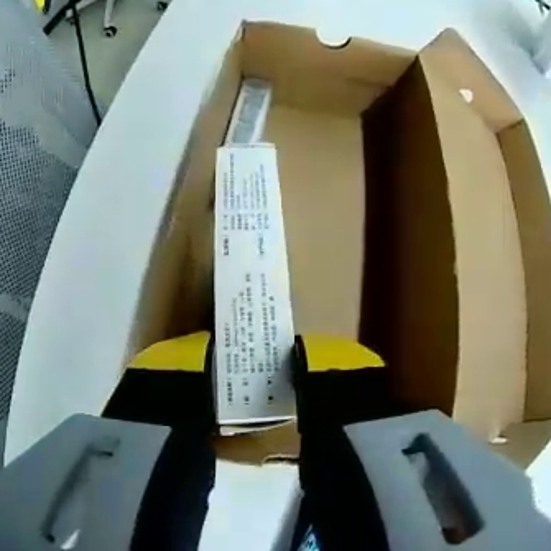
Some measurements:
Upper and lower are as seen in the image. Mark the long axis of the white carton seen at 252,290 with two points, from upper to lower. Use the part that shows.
250,145 and 255,433
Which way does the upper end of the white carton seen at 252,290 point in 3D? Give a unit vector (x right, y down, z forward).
x=-0.05, y=-0.94, z=0.35
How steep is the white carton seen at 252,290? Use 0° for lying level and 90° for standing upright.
5 deg
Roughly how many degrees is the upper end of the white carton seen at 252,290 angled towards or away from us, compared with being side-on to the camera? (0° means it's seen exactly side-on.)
22 deg away from us
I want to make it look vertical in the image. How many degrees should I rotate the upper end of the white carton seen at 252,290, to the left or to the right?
Turn it 1 deg to the right
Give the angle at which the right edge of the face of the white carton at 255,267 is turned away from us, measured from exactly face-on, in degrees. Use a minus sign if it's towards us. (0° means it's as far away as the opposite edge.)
1
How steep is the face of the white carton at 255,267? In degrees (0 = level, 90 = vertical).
4 deg
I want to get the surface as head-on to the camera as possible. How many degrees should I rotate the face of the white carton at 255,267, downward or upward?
Turn it 21 deg downward
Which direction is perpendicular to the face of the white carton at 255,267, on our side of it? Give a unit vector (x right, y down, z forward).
x=0.07, y=-0.34, z=-0.94
